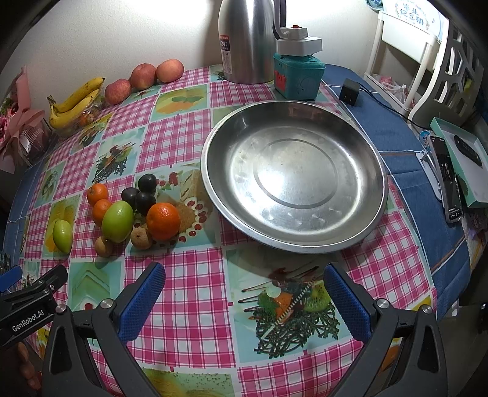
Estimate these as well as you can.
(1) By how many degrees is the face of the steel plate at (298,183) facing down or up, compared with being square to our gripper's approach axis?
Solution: up by 40°
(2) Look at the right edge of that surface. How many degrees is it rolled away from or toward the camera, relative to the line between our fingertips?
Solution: toward by 4°
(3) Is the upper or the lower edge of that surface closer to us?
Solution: lower
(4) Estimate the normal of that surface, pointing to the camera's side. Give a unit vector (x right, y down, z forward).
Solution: [-0.06, -0.49, -0.87]
